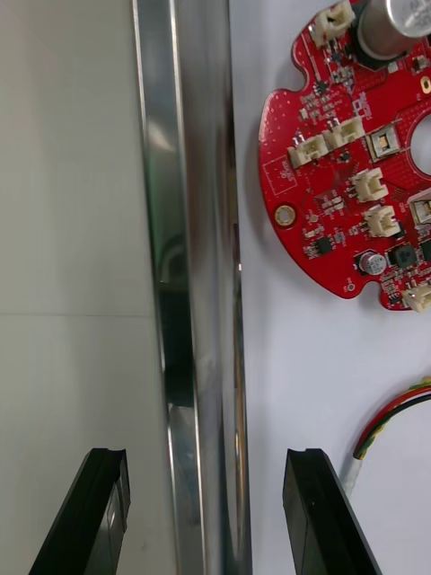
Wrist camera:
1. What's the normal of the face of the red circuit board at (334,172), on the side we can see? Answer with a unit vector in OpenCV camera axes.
(0.06, 0.22, -0.97)
